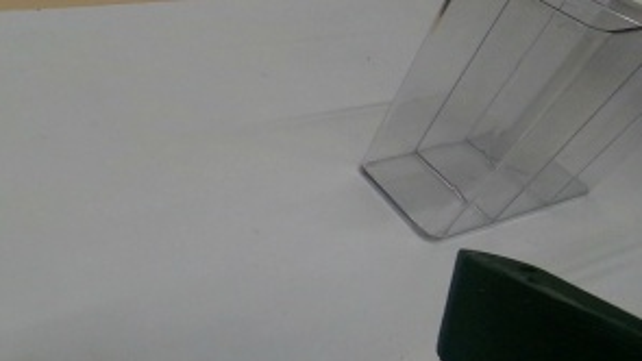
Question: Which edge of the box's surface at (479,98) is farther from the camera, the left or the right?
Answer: the left edge

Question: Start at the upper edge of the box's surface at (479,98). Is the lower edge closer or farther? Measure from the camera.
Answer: farther

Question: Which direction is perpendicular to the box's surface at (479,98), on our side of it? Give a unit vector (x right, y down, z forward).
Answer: (-0.68, 0.39, -0.62)

